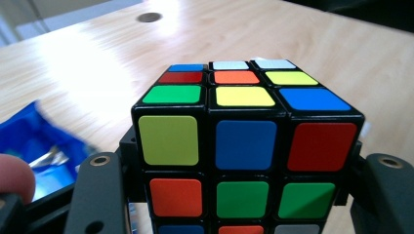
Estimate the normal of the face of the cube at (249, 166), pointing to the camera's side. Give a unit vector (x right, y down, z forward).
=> (-0.04, 0.39, -0.92)
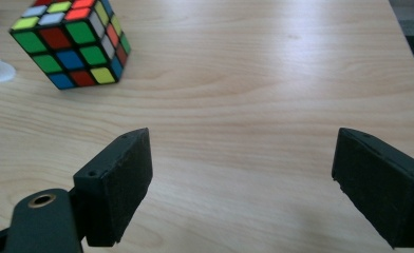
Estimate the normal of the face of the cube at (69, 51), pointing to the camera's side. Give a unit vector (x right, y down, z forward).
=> (0.05, 0.77, -0.64)
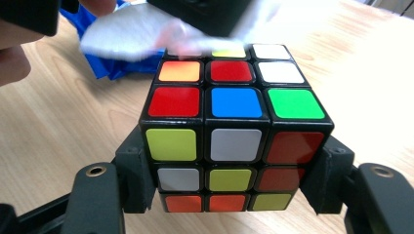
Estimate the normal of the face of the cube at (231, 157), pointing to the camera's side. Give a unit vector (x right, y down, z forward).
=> (0.01, 0.66, -0.75)
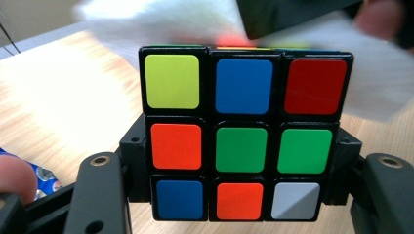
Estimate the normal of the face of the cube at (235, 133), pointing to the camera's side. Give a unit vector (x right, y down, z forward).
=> (-0.04, 0.27, -0.96)
